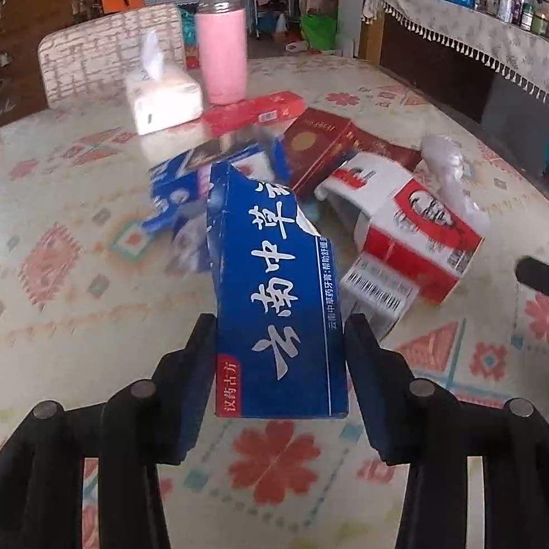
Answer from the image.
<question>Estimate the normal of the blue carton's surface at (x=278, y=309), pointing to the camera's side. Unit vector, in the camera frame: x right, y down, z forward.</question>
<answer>(0.20, -0.50, -0.84)</answer>
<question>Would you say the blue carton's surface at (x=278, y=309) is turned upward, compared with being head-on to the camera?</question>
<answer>yes</answer>
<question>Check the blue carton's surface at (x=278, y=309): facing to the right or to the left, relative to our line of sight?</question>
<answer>right</answer>
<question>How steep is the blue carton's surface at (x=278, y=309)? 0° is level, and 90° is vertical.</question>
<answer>14 degrees</answer>
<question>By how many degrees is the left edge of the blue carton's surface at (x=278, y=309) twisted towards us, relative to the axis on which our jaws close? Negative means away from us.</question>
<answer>12</answer>
